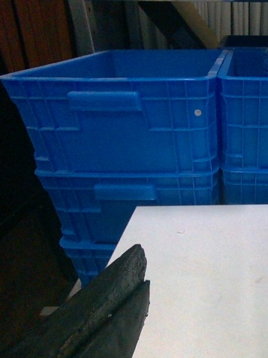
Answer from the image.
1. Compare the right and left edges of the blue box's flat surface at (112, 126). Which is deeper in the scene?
the left edge
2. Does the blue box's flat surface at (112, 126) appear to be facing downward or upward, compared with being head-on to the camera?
downward
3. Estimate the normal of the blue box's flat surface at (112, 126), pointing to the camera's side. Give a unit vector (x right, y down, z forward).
(-0.28, 0.51, -0.81)
